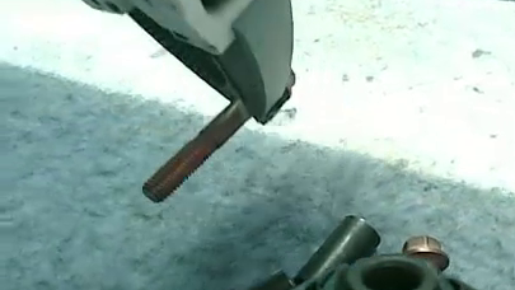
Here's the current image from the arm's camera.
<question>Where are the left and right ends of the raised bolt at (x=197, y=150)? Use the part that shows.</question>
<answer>(x=148, y=198) and (x=244, y=106)</answer>
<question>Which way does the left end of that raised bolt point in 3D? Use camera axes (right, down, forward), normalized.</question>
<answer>x=-0.67, y=0.70, z=-0.23</answer>
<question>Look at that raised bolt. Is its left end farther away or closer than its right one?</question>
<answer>closer</answer>
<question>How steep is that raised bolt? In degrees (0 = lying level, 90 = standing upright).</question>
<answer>9°</answer>
